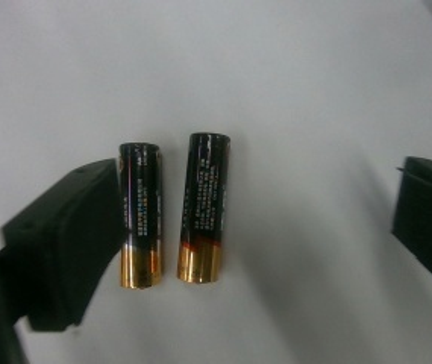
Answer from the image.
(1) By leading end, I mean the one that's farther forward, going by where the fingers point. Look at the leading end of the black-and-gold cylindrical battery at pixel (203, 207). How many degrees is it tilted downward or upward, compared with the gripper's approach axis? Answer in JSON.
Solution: {"direction": "up", "degrees": 74}
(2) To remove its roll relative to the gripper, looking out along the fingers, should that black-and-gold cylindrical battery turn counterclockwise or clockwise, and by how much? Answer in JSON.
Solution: {"turn": "CCW", "degrees": 5}
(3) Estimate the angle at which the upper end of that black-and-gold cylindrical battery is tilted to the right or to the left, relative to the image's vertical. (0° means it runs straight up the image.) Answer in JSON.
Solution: {"direction": "right", "degrees": 5}
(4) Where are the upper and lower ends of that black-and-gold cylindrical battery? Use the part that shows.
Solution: (210, 133) and (197, 283)
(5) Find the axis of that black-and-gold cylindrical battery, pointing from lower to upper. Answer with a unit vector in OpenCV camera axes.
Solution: (0.09, -1.00, -0.04)
